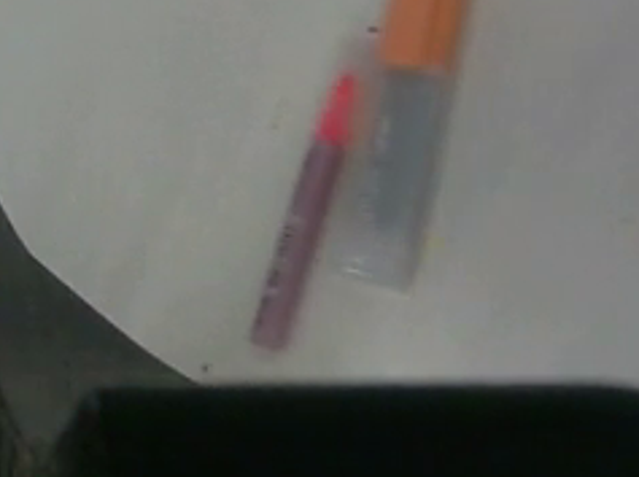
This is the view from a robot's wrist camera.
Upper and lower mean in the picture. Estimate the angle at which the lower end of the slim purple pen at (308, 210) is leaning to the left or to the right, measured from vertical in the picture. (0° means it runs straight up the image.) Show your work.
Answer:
Ends: lower (266, 348); upper (349, 74)
Result: To the left by 17°.
